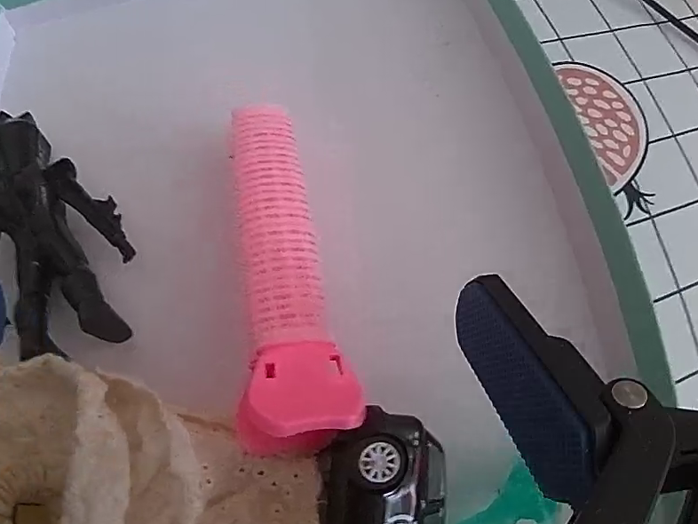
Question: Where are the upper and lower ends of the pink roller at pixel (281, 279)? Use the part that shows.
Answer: (255, 105) and (304, 451)

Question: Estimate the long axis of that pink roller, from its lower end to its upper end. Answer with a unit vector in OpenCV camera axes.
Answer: x=-0.20, y=-0.88, z=0.44

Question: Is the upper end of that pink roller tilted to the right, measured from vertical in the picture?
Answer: No.

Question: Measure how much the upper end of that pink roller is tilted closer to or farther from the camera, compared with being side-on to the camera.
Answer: Farther from the camera by 29 degrees.

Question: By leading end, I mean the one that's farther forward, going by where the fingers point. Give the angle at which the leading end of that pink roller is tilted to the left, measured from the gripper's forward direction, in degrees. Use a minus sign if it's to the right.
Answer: 5

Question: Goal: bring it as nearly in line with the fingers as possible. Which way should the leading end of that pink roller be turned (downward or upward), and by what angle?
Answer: Turn it downward by 32 degrees.

